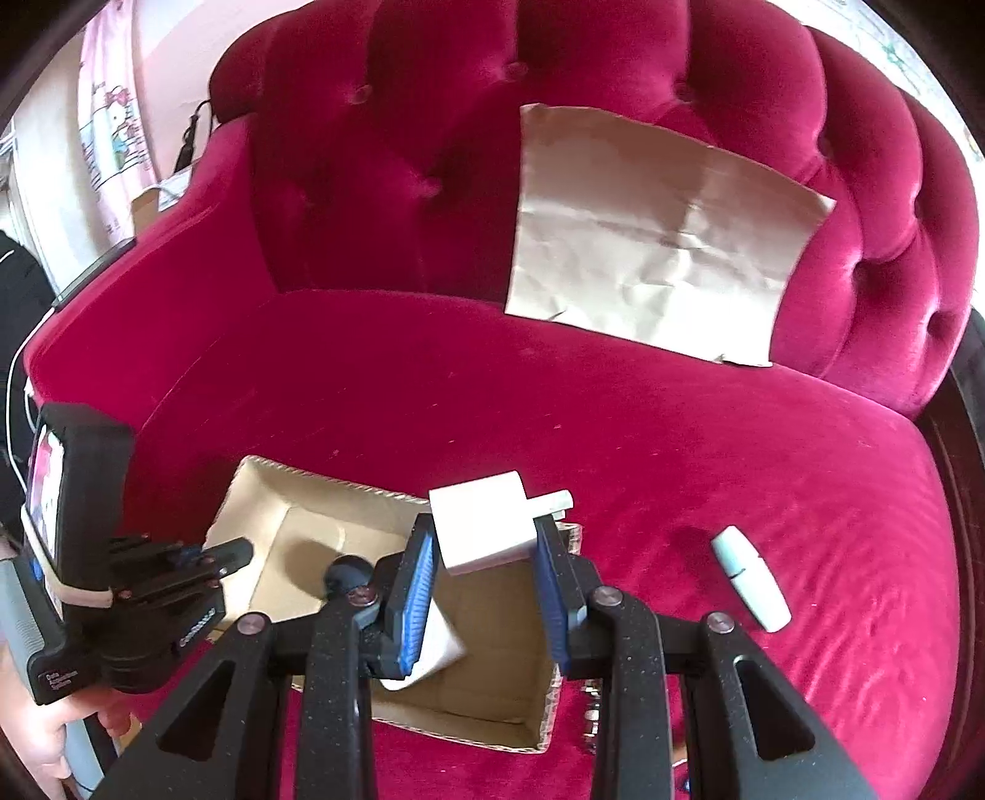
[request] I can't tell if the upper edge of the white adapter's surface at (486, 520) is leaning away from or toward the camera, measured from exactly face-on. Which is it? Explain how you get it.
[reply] Normal (right, down, forward): x=0.01, y=-0.52, z=-0.85
Result: Away
